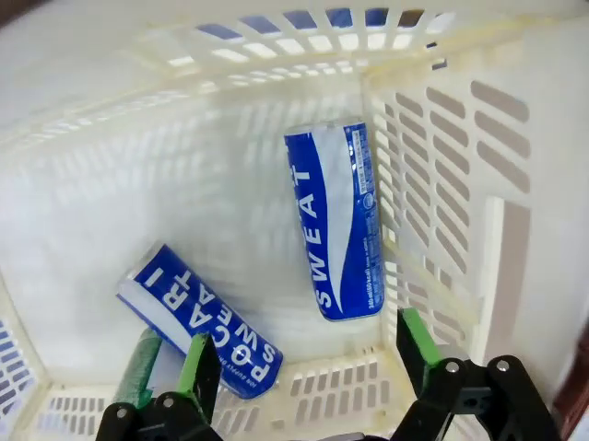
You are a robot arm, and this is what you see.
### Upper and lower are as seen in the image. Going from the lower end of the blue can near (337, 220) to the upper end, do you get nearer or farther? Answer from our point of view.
nearer

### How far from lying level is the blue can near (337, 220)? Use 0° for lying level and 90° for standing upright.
0 degrees

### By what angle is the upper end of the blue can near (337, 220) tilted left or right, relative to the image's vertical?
8 degrees left

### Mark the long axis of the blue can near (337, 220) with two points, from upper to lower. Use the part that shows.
(323, 122) and (349, 318)

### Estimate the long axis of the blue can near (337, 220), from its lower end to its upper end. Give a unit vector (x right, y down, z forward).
x=-0.17, y=-0.94, z=-0.30

